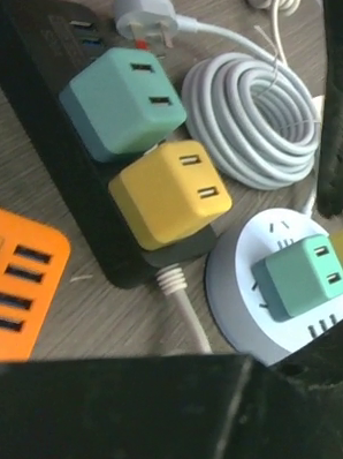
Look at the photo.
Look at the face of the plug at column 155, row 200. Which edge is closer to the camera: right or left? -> Right.
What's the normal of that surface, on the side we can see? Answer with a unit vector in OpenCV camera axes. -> x=-0.71, y=0.23, z=-0.66
